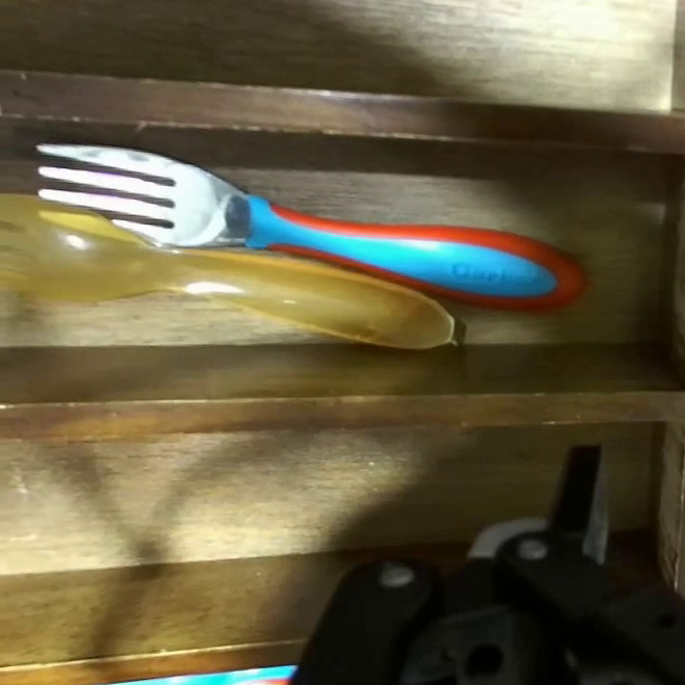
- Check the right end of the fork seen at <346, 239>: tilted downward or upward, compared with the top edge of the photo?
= Down.
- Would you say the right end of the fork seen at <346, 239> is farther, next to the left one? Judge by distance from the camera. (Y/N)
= N
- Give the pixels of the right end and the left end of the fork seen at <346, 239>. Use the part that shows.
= <583, 290> and <34, 172>
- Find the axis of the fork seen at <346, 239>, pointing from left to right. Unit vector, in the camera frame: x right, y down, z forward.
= x=0.96, y=0.19, z=-0.21
